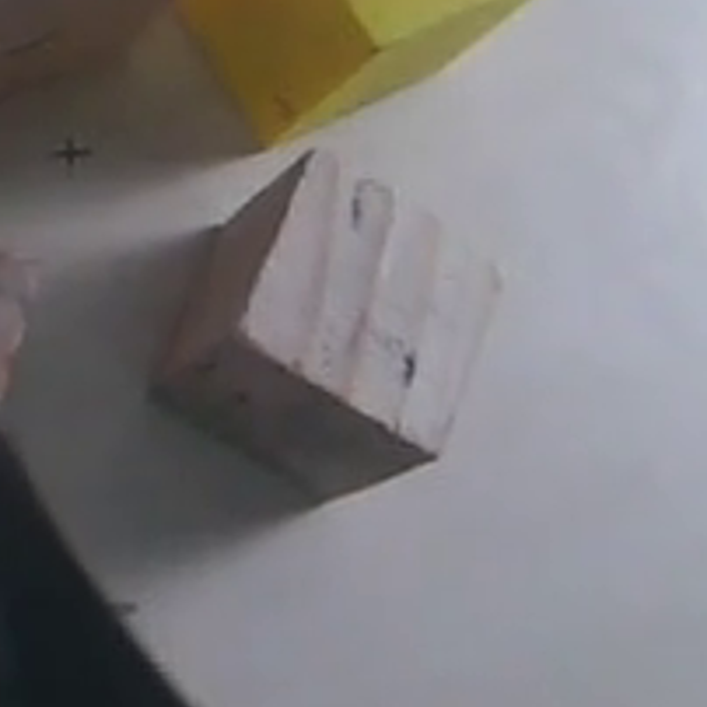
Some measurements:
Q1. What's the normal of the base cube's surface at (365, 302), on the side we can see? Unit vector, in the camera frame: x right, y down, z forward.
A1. [0.48, -0.29, -0.83]

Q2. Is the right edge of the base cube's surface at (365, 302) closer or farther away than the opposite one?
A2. farther away

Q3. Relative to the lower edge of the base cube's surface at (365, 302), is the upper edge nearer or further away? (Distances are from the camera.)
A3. further away

